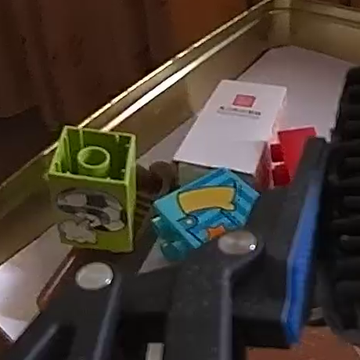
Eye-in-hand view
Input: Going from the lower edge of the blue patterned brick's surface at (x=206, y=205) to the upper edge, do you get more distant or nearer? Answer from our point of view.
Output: more distant
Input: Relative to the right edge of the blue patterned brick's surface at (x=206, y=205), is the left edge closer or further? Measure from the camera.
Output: further
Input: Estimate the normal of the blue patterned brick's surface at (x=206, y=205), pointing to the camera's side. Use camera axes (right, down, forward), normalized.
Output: x=-0.14, y=-0.73, z=-0.67
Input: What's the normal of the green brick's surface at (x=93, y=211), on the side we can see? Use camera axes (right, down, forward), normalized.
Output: x=0.00, y=0.62, z=-0.79
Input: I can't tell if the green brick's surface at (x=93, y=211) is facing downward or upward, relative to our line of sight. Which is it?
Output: down
